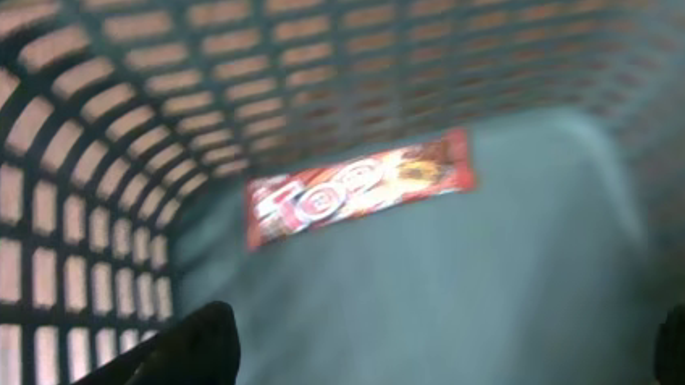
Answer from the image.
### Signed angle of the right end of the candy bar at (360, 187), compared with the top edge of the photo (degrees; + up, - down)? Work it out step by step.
Ends: right (471, 156); left (240, 220)
Result: 15

